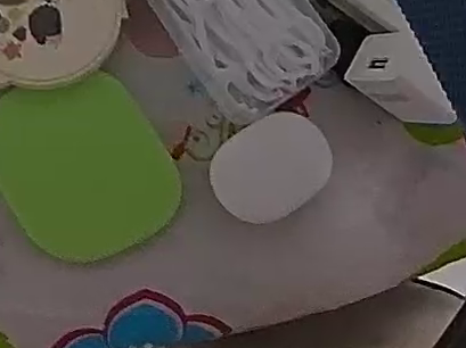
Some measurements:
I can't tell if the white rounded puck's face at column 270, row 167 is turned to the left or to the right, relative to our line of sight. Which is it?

Right

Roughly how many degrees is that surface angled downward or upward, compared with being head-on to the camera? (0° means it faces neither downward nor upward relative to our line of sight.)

0 degrees

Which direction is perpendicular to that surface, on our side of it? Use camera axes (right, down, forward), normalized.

(0.19, 0.02, -0.98)

